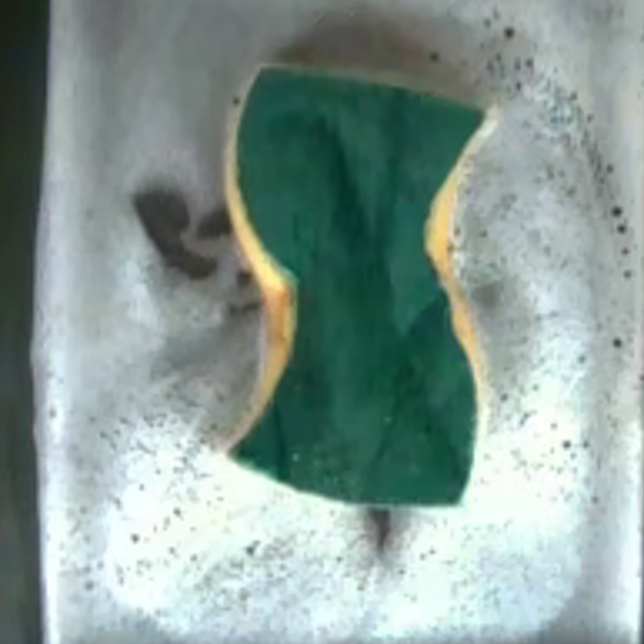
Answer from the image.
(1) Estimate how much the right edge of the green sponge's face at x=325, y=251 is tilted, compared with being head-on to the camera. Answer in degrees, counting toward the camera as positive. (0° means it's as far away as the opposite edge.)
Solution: -4
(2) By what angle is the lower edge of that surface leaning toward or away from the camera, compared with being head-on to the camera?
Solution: Away by 2°.
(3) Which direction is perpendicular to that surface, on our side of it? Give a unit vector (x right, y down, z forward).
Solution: (0.06, 0.10, -0.99)
